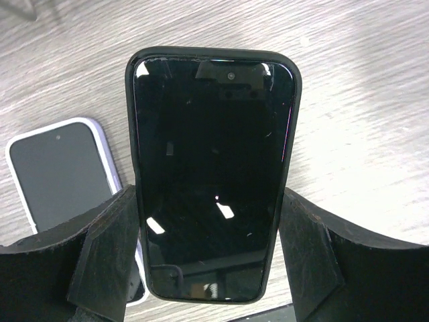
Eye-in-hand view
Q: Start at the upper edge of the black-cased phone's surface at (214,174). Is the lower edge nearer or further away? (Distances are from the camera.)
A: Further away
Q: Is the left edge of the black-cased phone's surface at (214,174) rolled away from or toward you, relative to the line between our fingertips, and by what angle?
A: 1° away
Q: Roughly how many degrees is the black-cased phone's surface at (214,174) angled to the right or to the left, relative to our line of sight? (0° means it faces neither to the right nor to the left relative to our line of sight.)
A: 1° left
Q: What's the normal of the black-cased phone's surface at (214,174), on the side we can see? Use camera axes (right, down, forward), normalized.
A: (-0.01, 0.38, -0.93)
